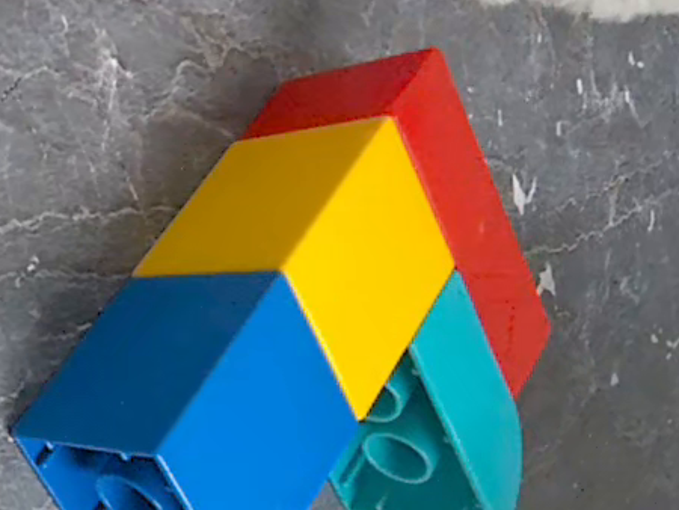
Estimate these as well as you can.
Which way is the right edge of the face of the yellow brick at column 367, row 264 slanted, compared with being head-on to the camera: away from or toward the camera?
Away from the camera

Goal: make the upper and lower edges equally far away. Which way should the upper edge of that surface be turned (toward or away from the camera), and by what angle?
Turn it toward the camera by 5°

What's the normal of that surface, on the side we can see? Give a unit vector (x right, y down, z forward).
(0.83, -0.06, -0.56)

